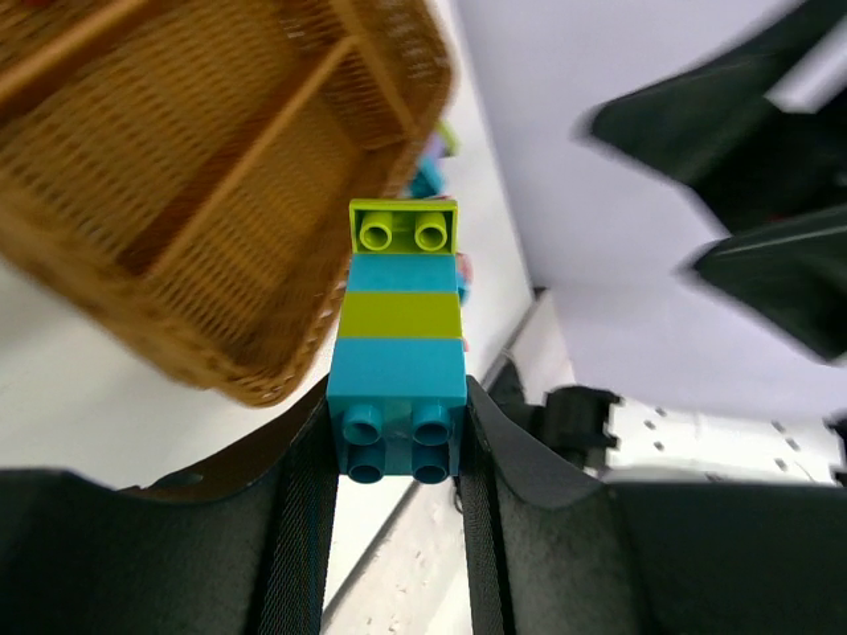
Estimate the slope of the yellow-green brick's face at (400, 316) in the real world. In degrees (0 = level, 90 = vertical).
65 degrees.
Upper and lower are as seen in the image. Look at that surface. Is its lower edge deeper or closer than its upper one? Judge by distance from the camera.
Closer.
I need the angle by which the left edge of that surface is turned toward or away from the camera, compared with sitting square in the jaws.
0 degrees.
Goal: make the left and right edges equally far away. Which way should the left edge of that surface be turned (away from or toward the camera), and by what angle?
Turn it 3 degrees toward the camera.
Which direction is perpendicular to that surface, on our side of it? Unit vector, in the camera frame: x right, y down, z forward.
[0.00, -0.73, -0.68]
